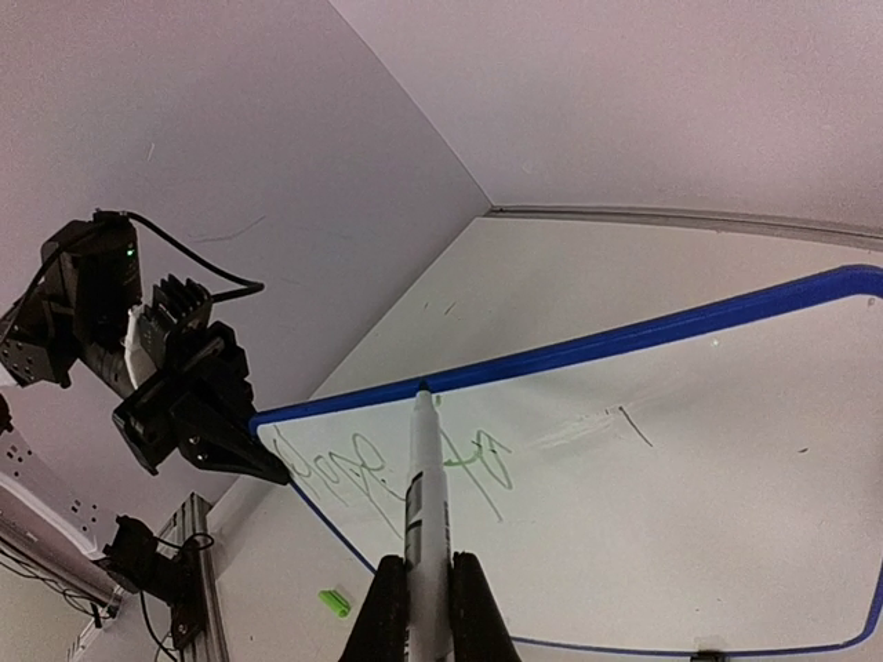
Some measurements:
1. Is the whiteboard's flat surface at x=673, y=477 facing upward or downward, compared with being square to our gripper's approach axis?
downward
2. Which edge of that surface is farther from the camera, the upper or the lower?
the lower edge
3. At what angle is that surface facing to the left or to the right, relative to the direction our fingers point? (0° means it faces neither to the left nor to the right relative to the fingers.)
27° to the left
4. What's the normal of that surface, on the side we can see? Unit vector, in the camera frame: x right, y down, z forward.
x=-0.43, y=0.53, z=-0.73
